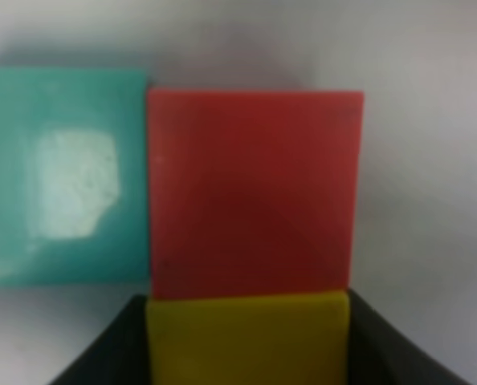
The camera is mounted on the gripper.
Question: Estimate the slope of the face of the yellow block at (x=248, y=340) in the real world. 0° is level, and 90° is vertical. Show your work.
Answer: Normal (right, down, forward): [0.11, 0.17, -0.98]
Up: [0.15, 0.23, -0.96]
Result: 4°

